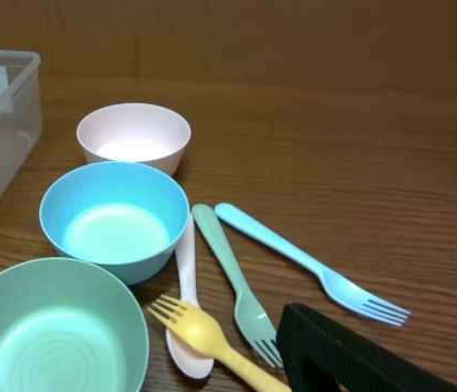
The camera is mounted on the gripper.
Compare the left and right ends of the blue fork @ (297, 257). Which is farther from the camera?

the left end

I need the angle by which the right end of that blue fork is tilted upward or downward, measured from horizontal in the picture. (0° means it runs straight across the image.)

downward by 34°

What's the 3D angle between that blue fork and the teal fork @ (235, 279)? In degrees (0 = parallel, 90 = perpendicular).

30°

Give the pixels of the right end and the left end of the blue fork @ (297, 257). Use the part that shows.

(400, 327) and (218, 203)

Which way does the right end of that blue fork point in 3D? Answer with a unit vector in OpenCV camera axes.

[0.75, 0.51, -0.41]

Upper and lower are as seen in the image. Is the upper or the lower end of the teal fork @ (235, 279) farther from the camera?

the upper end

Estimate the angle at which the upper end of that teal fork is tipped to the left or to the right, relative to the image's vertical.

to the left by 25°

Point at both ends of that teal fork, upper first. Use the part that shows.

(200, 203) and (276, 368)

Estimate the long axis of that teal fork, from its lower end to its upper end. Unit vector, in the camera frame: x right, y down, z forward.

[-0.34, -0.63, 0.70]

